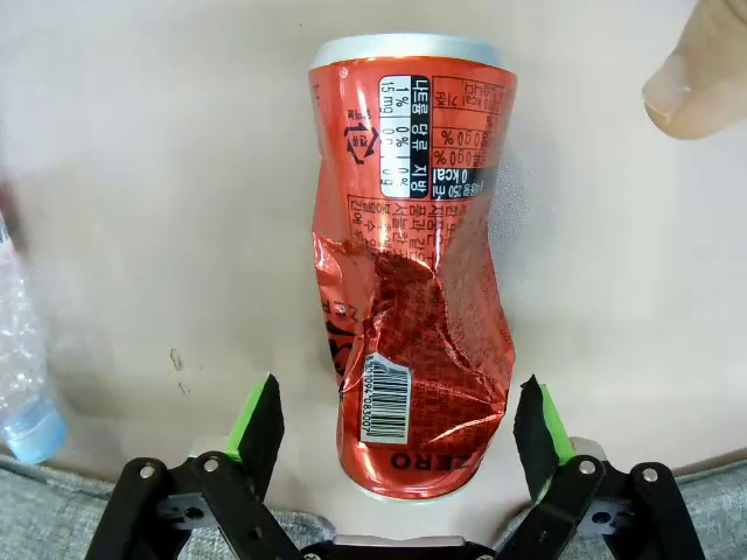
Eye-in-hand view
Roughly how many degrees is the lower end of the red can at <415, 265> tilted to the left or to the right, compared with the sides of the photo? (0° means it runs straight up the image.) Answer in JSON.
{"direction": "right", "degrees": 2}
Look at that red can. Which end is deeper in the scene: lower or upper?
the lower end
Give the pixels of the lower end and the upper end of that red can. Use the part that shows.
<421, 497> and <401, 33>
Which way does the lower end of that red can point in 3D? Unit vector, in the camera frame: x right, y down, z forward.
(0.08, 0.92, 0.39)
